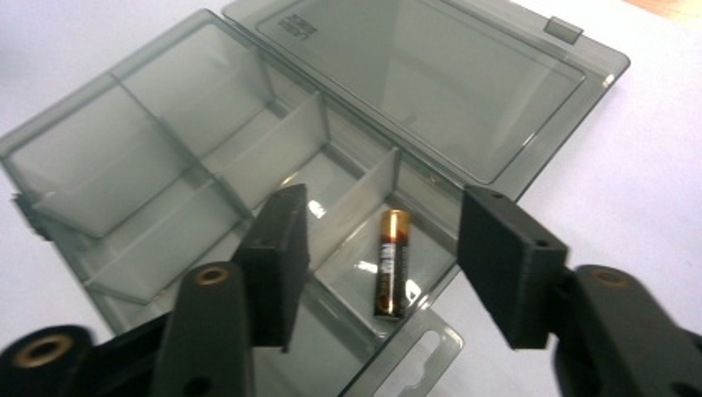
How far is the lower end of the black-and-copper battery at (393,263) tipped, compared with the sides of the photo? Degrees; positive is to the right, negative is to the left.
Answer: -4
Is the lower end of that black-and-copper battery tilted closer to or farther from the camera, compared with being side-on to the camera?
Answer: closer
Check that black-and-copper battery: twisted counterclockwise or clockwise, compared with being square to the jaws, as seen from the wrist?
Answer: CW
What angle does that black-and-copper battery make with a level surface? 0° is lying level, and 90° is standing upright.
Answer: 2°
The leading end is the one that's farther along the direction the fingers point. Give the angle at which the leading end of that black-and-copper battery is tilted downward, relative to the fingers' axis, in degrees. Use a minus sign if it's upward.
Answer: -46
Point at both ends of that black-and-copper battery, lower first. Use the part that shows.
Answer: (389,318) and (397,210)
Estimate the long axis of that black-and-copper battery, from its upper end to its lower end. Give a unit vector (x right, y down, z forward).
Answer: (-0.12, 0.89, -0.44)
